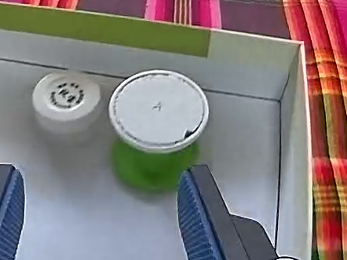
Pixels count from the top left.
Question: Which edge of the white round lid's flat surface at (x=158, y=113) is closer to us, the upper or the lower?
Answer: lower

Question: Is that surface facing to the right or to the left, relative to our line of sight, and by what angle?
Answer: right by 2°

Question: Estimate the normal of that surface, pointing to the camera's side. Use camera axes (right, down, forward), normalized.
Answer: [0.06, -0.56, -0.83]

